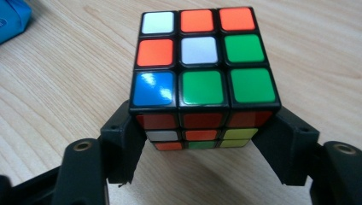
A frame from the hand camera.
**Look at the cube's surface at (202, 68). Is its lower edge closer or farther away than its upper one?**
Closer

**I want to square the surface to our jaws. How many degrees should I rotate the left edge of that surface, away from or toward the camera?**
Turn it toward the camera by 4°

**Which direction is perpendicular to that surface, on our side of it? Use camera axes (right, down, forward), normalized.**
[-0.05, -0.41, -0.91]

